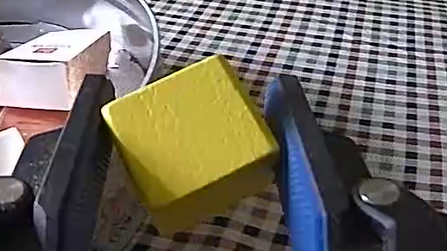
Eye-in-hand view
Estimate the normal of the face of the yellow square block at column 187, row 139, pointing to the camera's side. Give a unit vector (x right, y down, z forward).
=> (-0.06, -0.30, -0.95)
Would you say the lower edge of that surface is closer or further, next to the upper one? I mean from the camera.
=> Closer.
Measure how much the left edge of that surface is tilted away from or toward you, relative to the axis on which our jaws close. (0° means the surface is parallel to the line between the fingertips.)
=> Away from me by 7 degrees.
